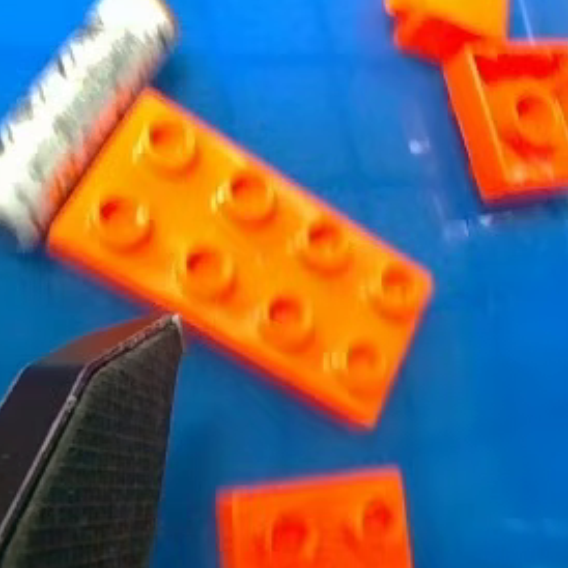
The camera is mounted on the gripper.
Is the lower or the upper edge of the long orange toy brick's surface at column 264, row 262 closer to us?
Lower.
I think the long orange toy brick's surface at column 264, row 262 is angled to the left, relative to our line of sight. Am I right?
No.
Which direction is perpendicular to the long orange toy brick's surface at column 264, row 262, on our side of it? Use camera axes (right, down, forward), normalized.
(0.35, -0.18, -0.92)
